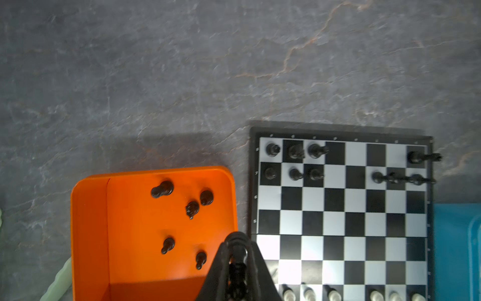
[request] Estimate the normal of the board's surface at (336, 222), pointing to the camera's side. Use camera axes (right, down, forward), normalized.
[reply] (0.06, -0.05, -1.00)
